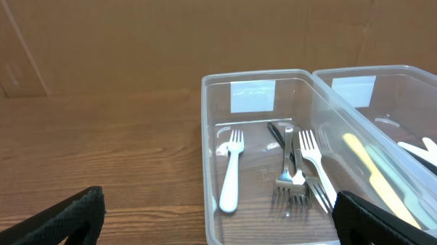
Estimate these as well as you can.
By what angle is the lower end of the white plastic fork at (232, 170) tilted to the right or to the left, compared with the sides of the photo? 8° to the left
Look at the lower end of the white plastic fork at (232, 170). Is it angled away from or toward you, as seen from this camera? Toward me
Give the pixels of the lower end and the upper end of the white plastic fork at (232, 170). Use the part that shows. (227, 212) and (238, 130)
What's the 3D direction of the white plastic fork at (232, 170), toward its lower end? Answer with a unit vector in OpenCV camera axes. [-0.15, 0.54, -0.83]
